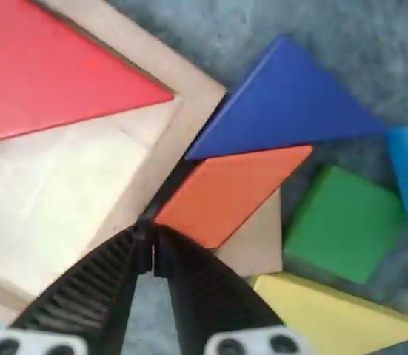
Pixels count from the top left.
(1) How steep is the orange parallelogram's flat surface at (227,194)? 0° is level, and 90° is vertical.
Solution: 5 degrees.
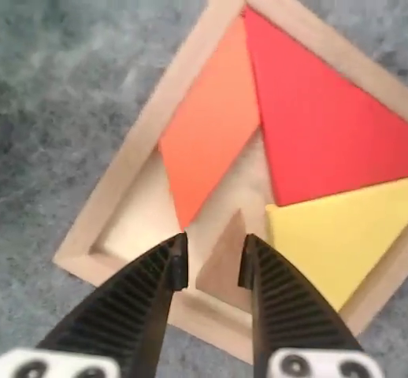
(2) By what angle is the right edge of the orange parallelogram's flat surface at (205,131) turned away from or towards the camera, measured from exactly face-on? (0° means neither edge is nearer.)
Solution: Towards by 2 degrees.
